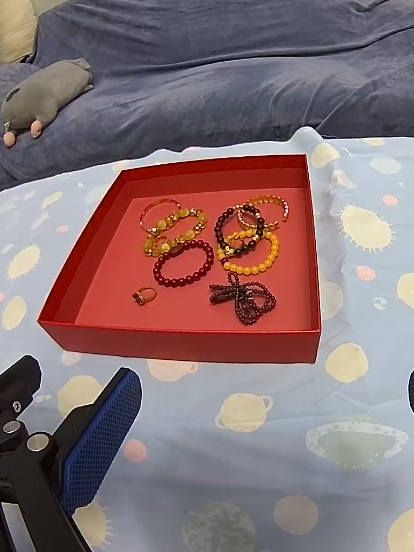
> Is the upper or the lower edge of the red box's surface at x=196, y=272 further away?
The upper edge
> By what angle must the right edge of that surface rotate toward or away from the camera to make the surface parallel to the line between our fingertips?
Turn it away from the camera by 4 deg
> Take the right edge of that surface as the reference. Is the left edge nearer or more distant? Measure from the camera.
More distant
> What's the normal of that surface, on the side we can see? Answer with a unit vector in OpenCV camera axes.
x=-0.21, y=-0.64, z=-0.74
